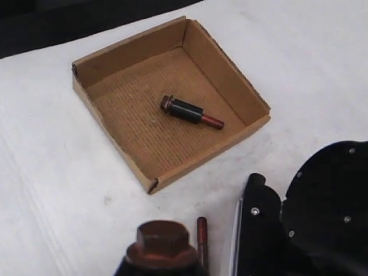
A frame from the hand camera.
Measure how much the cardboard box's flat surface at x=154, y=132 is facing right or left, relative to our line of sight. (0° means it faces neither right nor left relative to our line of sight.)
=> 13 degrees right
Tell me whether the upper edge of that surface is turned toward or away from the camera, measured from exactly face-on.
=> Away
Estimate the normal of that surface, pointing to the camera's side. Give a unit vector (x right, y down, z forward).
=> x=0.26, y=-0.49, z=-0.83
